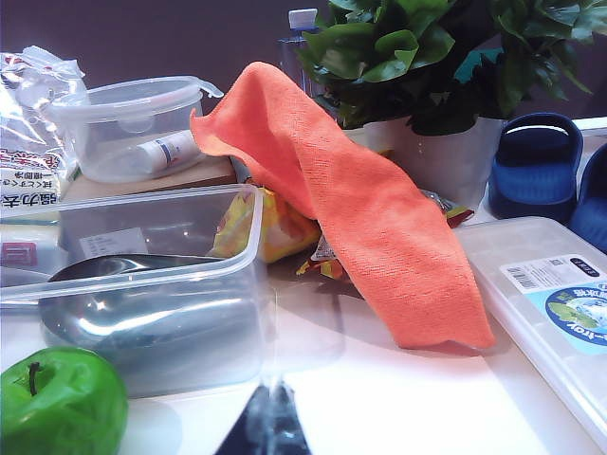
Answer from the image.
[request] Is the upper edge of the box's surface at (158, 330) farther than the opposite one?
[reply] no
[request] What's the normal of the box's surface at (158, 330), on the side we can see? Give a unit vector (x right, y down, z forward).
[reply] [0.12, 0.46, -0.88]
